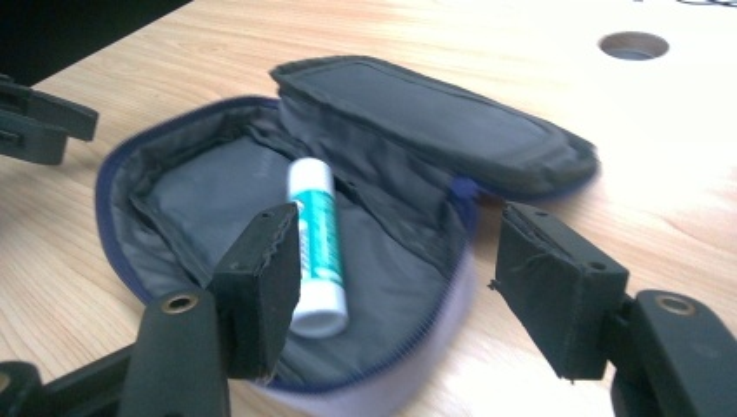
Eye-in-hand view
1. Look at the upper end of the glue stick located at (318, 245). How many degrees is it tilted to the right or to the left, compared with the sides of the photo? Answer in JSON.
{"direction": "left", "degrees": 5}
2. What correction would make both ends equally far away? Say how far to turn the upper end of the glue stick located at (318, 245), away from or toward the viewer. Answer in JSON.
{"turn": "toward", "degrees": 39}
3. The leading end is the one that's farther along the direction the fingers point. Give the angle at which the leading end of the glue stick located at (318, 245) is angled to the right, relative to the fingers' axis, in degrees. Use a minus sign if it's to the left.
-10
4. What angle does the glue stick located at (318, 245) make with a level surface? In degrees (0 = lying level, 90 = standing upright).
1°
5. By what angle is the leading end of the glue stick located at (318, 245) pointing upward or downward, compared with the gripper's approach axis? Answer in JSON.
{"direction": "up", "degrees": 31}
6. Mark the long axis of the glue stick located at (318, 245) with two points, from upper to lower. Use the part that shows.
(310, 158) and (326, 336)
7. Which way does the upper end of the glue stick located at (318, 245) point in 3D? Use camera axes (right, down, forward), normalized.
(-0.16, -0.74, 0.65)
